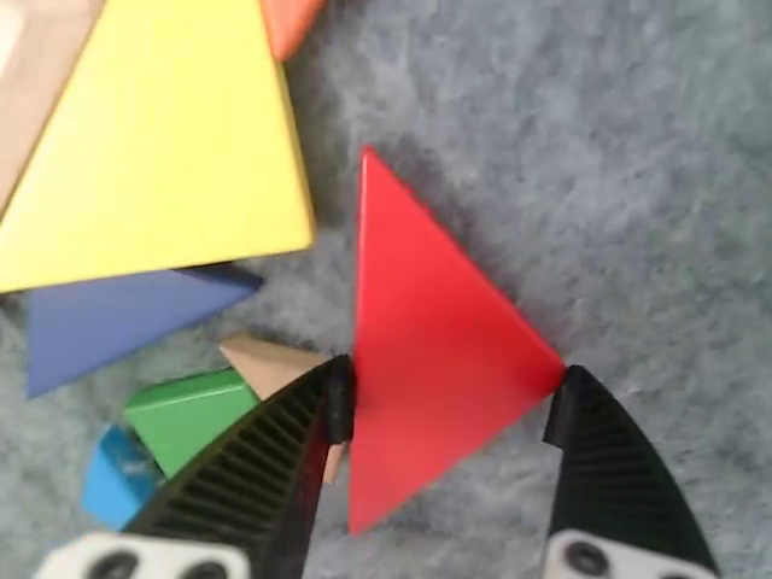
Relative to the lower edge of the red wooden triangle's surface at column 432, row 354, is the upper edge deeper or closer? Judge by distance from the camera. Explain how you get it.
Normal (right, down, forward): [0.01, 0.48, -0.88]
Result: Closer.
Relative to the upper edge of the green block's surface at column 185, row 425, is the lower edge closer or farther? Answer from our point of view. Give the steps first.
Normal (right, down, forward): [-0.04, 0.49, -0.87]
Result: Farther.
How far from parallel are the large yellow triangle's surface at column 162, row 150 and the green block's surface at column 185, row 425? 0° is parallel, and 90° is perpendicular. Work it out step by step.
Normal (right, down, forward): [-0.06, 0.44, -0.90]
Other normal: [-0.04, 0.49, -0.87]
Result: 4°.
